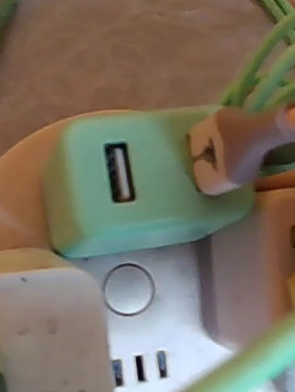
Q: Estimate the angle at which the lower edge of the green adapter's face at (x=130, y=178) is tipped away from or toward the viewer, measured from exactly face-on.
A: toward by 4 deg
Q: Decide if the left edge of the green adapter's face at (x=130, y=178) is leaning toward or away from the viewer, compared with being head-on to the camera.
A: toward
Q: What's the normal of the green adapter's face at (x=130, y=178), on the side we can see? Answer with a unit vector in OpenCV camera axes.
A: (0.26, -0.05, -0.96)
